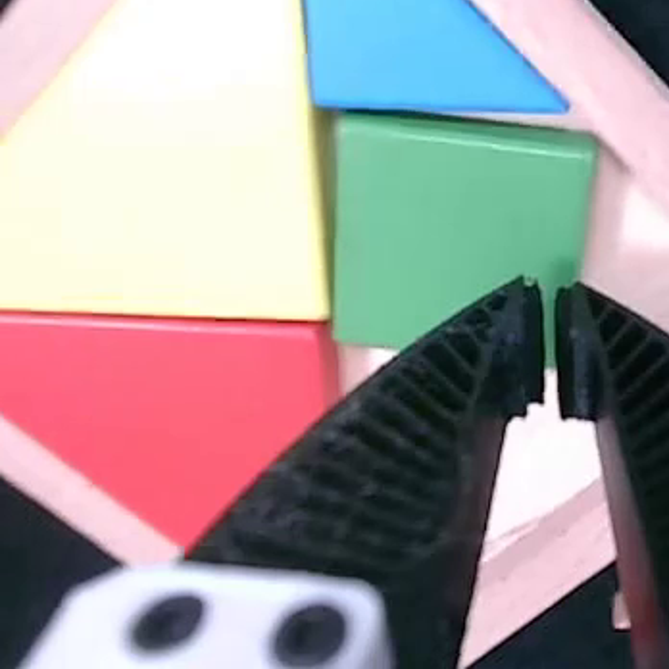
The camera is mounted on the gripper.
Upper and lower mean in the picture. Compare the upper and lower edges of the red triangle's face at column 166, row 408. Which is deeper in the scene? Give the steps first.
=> Normal (right, down, forward): x=-0.25, y=0.51, z=-0.83
Result: Lower
